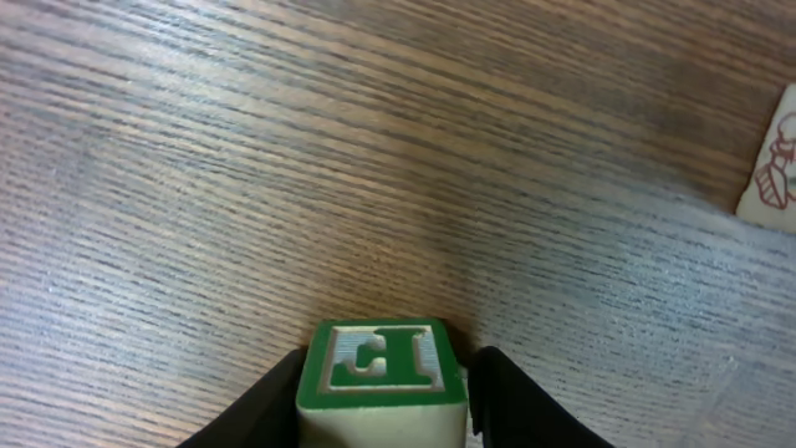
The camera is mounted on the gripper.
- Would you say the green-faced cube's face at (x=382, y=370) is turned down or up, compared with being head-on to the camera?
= Up
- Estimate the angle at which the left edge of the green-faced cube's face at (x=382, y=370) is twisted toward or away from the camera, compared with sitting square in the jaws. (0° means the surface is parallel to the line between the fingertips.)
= 1° away
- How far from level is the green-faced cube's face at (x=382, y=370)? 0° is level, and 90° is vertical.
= 85°
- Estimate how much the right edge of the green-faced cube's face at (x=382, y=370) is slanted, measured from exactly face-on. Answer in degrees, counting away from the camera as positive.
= -2
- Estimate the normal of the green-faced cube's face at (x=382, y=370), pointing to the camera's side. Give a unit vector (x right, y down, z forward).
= (0.00, -0.94, -0.34)
